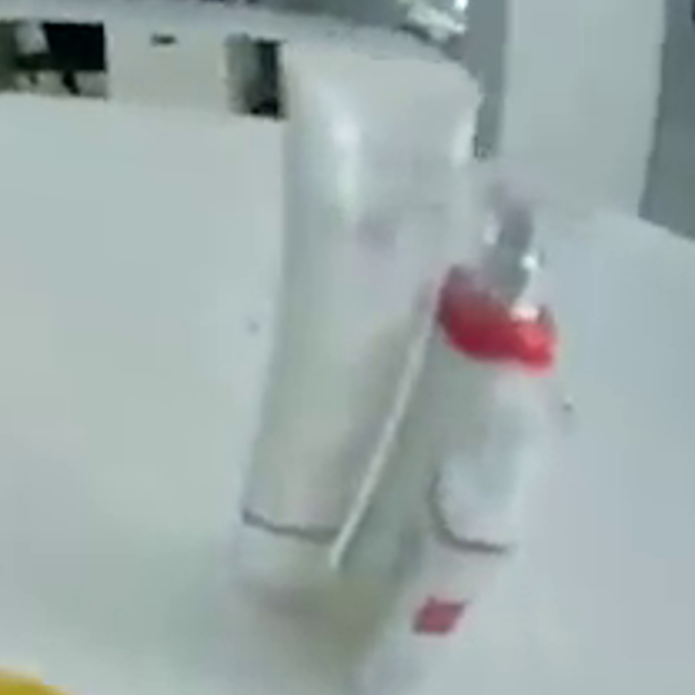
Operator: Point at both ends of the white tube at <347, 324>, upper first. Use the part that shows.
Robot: <373, 51> and <272, 587>
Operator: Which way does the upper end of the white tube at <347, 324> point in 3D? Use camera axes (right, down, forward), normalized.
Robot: [0.21, -0.88, -0.42]
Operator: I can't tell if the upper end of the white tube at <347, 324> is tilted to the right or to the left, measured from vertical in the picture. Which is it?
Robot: Right
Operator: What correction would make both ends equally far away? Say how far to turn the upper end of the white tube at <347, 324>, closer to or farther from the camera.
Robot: Turn it farther from the camera by 26 degrees
